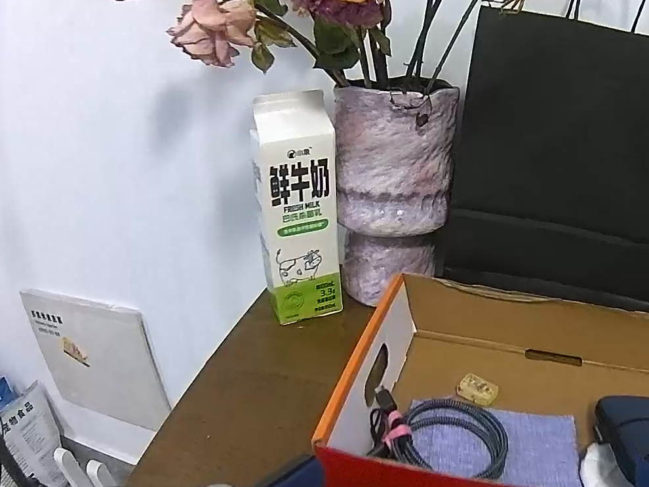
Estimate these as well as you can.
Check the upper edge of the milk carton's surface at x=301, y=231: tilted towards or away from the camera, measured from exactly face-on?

Towards.

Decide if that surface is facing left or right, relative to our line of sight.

Right.

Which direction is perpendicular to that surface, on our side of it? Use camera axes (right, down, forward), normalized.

(0.28, 0.38, -0.88)

